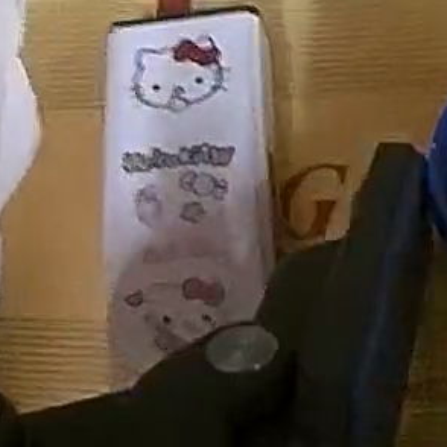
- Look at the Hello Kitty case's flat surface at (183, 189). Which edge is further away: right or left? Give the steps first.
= Normal (right, down, forward): x=-0.24, y=-0.33, z=-0.91
Result: Left
